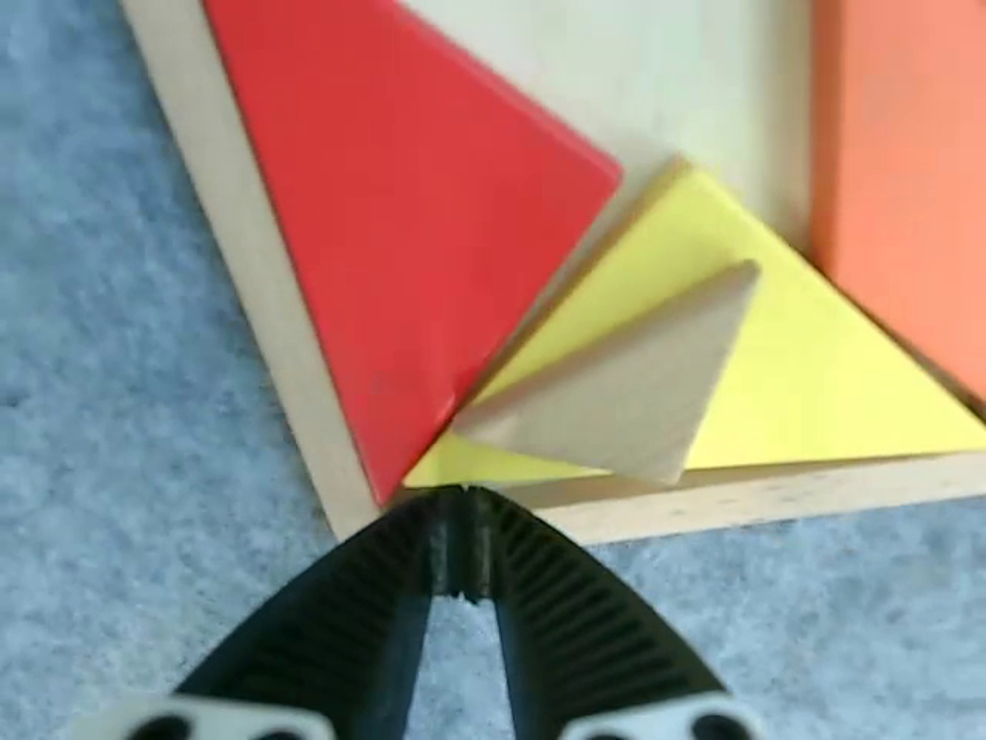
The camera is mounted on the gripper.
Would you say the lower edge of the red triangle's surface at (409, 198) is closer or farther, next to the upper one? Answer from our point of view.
Farther
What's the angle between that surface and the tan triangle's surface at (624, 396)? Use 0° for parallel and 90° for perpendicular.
1 deg
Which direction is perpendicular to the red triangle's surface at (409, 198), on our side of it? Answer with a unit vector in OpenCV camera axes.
(-0.06, 0.43, -0.90)
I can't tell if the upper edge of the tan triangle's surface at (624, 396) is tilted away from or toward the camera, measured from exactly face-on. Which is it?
Toward
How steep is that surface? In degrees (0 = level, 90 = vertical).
1 deg
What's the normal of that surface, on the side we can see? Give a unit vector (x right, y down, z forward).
(-0.04, 0.44, -0.90)
